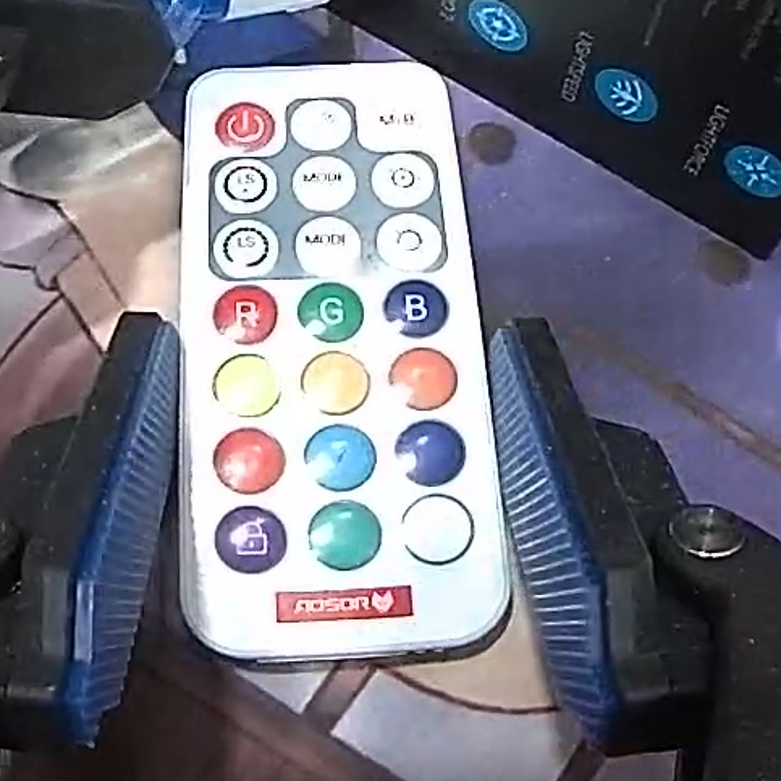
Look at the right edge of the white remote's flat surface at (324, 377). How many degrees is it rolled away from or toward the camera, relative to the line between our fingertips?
toward the camera by 1 degree

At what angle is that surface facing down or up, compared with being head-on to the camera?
up by 18 degrees

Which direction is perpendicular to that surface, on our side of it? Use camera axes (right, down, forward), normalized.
[0.04, -0.30, -0.95]

